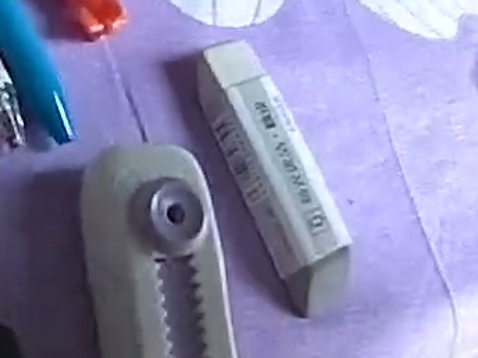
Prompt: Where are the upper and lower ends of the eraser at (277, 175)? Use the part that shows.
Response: (215, 45) and (332, 306)

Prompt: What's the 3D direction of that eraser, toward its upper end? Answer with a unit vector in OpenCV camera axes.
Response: x=-0.42, y=-0.90, z=0.15

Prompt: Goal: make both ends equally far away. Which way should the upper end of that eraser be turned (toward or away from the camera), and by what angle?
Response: turn it toward the camera by 8 degrees

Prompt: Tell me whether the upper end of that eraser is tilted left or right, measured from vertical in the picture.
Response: left

